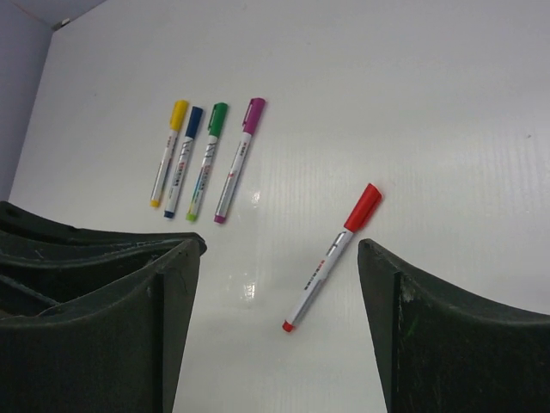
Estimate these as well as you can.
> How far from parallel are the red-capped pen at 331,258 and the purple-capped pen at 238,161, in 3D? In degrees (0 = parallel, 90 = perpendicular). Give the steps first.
Ends: lower 285,330; upper 377,187
Axis, upper to lower (right, down, forward): x=-0.52, y=0.85, z=0.11
Other ends: upper 259,97; lower 218,222
Other axis, lower to upper: x=0.30, y=-0.95, z=0.09
Result: 18°
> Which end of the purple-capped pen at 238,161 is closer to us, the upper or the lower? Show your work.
Ends: upper 259,97; lower 218,222
Axis, lower to upper (right, down, forward): x=0.30, y=-0.95, z=0.09
Result: Lower
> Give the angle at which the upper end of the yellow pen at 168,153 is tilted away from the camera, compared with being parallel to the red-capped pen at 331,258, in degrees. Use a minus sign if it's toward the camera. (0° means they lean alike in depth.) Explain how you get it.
Ends: upper 182,100; lower 153,206
Axis, lower to upper (right, down, forward): x=0.22, y=-0.97, z=0.14
Other ends: upper 377,187; lower 285,330
Other axis, lower to upper: x=0.52, y=-0.85, z=-0.11
Result: 20
